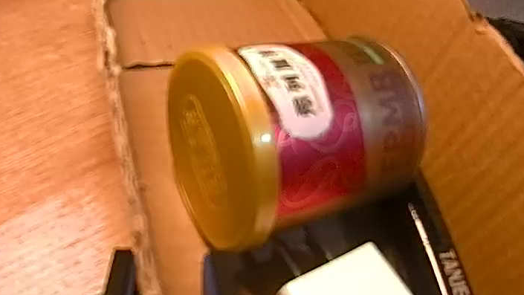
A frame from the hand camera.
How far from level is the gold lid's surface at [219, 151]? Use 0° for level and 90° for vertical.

89 degrees

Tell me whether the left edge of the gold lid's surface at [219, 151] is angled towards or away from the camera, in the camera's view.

Away from the camera

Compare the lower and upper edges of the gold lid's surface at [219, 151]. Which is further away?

The lower edge

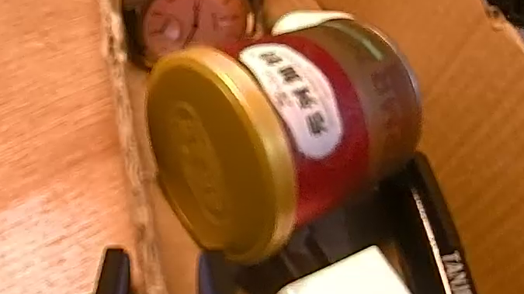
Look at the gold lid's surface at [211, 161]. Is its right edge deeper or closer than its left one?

Closer

